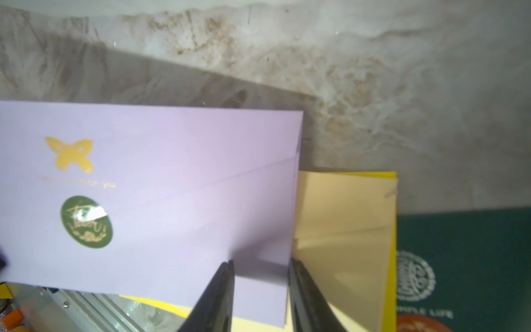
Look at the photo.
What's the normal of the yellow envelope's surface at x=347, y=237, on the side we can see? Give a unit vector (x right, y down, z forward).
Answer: [-0.29, 0.16, -0.94]
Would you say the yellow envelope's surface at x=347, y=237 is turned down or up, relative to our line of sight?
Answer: Down
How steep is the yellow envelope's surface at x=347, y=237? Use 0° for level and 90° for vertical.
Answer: 9°
